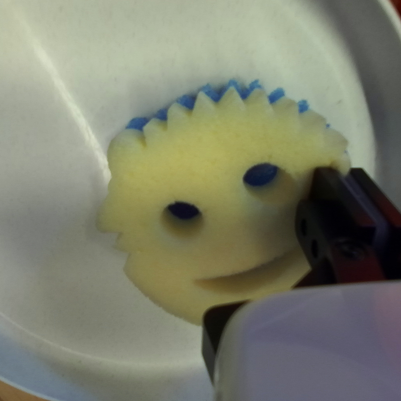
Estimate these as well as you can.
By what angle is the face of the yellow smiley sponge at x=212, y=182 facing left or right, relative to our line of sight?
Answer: 0 degrees
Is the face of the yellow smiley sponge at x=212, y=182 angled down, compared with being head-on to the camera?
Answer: yes
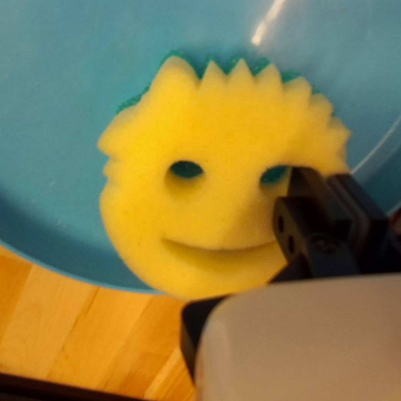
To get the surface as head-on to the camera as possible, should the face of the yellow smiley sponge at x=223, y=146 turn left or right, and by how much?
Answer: turn it left by 11 degrees
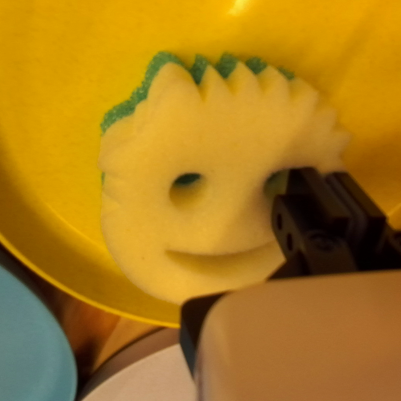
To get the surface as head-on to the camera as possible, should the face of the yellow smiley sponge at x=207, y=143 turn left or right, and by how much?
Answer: turn it left by 15 degrees
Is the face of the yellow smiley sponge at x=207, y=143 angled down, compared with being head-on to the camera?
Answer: yes
